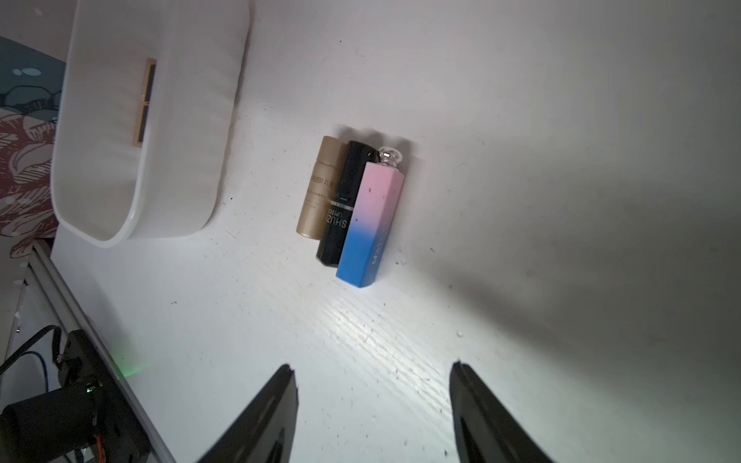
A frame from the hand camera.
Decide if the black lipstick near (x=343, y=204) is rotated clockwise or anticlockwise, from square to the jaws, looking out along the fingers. Clockwise.
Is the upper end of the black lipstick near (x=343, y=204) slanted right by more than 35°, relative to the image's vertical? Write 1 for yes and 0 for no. 0
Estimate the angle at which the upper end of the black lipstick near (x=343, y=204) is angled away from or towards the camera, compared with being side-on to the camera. Towards the camera by 1°.
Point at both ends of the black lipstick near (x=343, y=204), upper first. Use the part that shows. (x=361, y=142) and (x=326, y=265)
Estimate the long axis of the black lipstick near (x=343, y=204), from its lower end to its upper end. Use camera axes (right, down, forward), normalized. [0.30, -0.95, -0.08]
